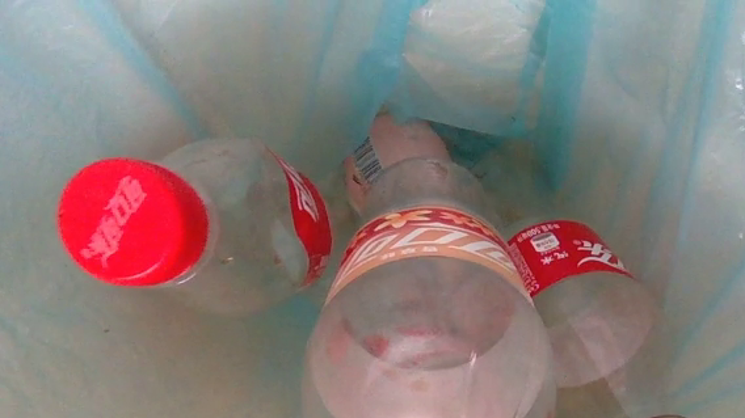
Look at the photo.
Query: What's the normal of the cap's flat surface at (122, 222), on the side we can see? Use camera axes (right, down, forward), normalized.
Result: (-0.03, -0.14, -0.99)
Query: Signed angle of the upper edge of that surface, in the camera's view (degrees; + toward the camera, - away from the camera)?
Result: -6
